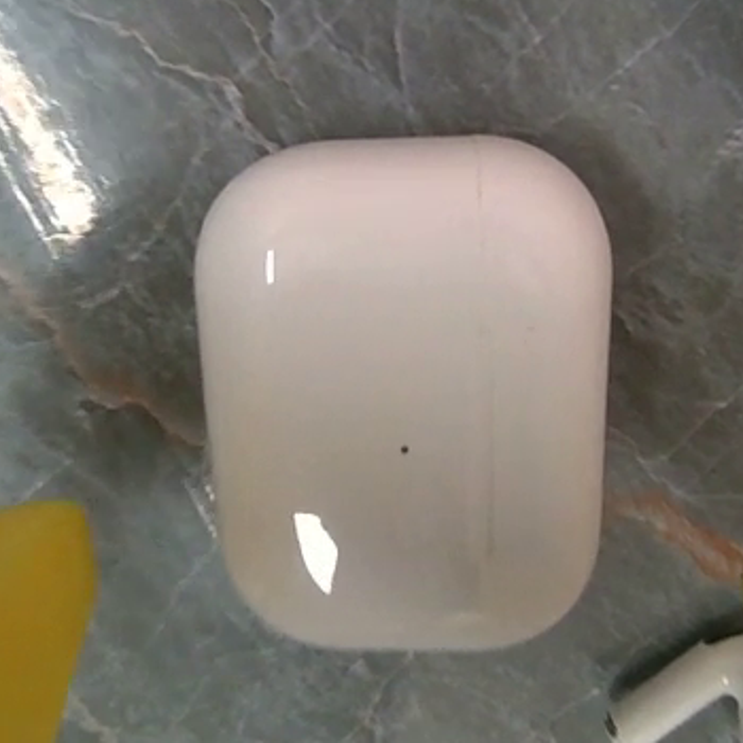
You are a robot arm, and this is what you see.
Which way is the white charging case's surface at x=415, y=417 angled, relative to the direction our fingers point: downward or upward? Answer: Up.
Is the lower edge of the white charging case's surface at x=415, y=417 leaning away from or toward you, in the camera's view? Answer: Away.
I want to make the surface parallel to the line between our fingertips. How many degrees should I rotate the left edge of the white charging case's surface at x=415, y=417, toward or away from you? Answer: Turn it 1 degree away from me.
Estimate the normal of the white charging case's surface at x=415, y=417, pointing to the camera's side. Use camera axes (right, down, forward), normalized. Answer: [-0.04, 0.37, -0.93]
